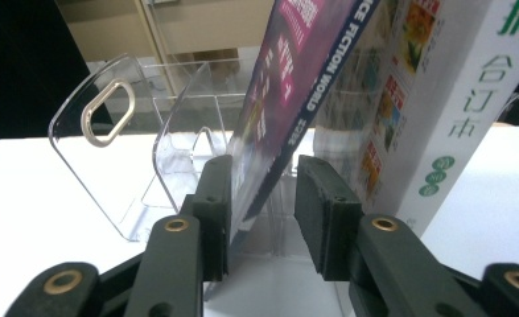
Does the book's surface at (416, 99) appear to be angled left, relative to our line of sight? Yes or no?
yes
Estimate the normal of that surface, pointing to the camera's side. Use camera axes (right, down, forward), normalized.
(-1.00, 0.01, 0.02)
